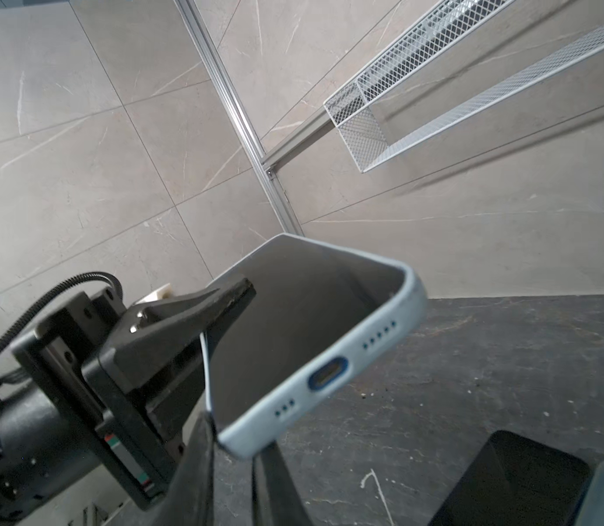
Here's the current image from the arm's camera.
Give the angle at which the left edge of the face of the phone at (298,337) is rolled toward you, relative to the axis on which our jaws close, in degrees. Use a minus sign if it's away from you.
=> -36
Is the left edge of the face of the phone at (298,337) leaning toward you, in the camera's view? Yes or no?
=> no
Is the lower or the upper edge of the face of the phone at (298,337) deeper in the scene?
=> upper
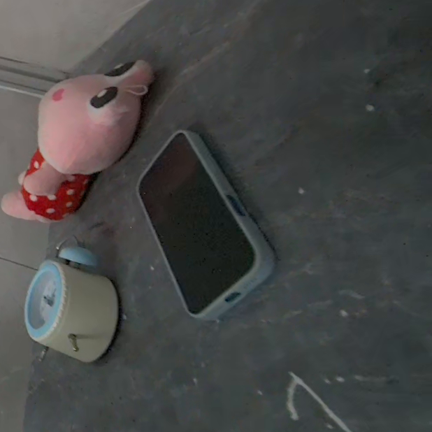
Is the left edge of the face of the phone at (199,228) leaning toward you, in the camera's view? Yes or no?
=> no
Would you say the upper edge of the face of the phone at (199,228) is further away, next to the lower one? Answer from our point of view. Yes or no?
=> yes
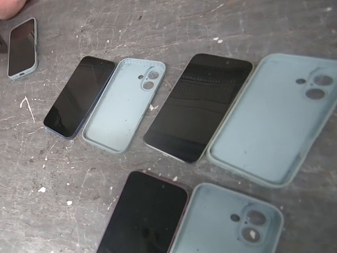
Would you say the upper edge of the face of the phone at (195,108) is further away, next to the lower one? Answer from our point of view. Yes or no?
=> yes
